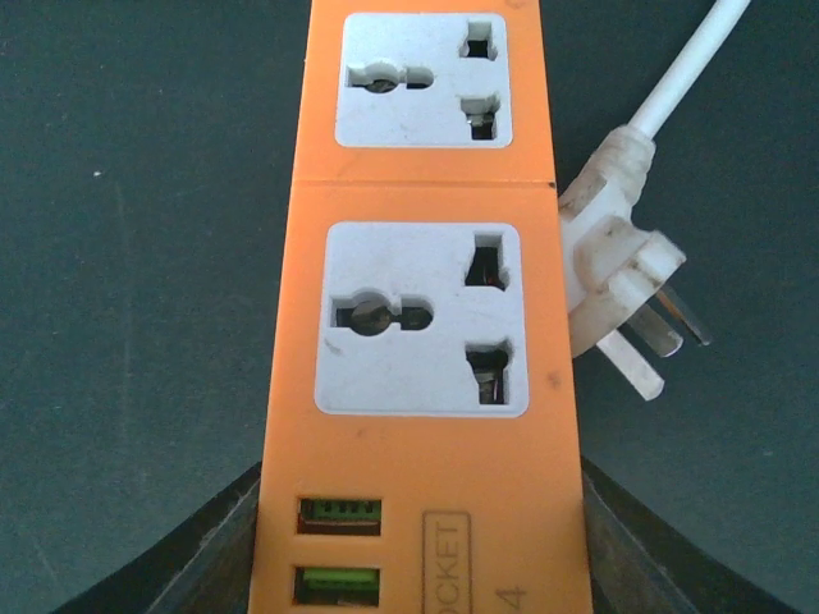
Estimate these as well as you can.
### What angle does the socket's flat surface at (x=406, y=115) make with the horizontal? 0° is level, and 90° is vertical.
16°.

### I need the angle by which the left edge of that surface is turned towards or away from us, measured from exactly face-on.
0°.

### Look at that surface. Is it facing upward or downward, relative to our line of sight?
Upward.

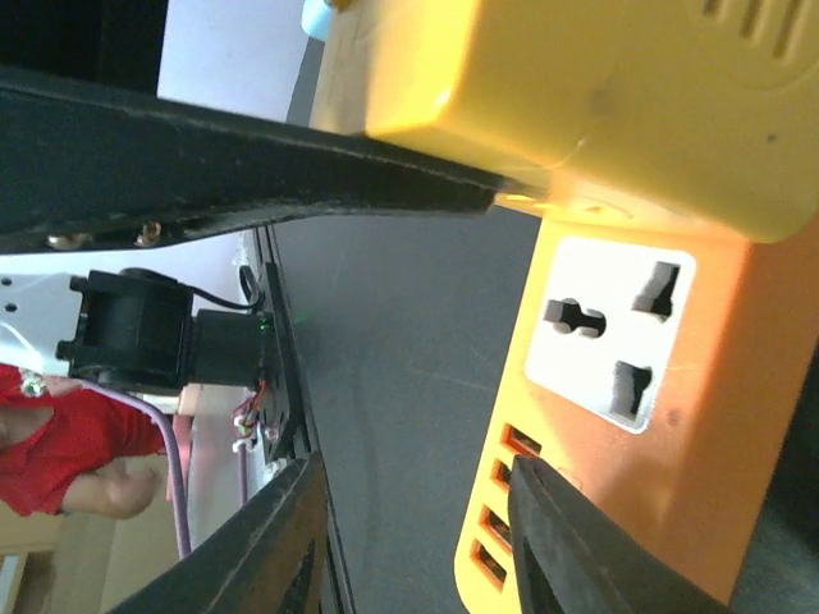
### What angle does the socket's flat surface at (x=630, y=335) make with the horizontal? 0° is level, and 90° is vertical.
0°.

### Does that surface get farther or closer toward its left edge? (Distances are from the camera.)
Farther.

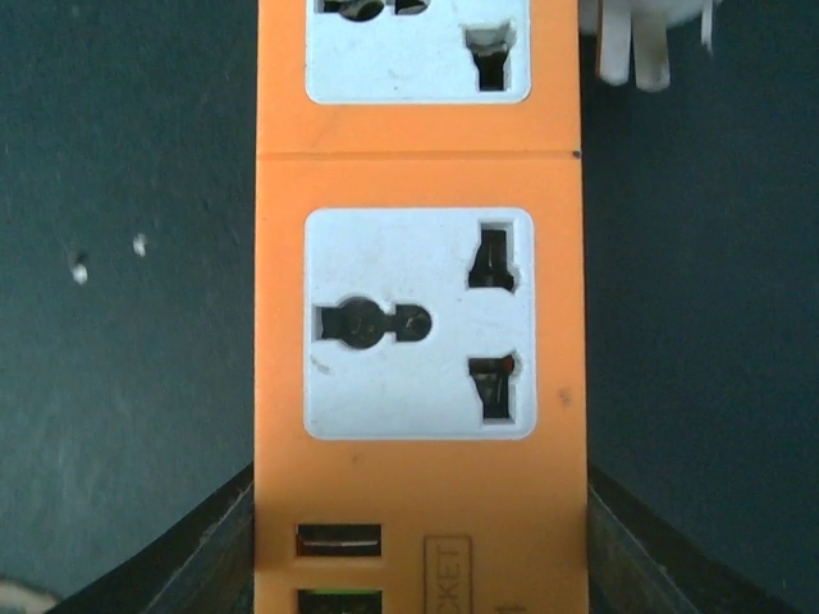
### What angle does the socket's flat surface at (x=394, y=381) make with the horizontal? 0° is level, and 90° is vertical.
2°.

